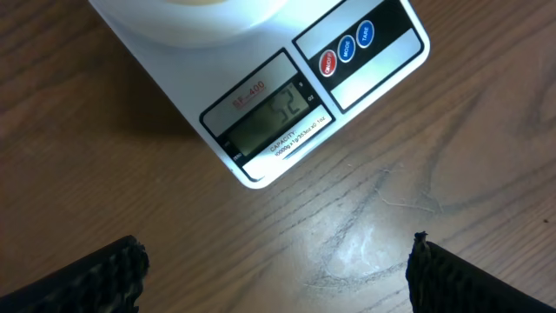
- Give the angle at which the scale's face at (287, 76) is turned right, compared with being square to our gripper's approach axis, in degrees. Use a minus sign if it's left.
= 6
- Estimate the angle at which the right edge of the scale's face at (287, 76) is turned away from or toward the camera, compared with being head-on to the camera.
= 8° away from the camera.
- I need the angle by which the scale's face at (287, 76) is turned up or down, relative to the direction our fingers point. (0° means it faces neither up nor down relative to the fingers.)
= 14° up.
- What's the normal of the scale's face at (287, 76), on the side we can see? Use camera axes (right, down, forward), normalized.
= [0.10, 0.21, -0.97]
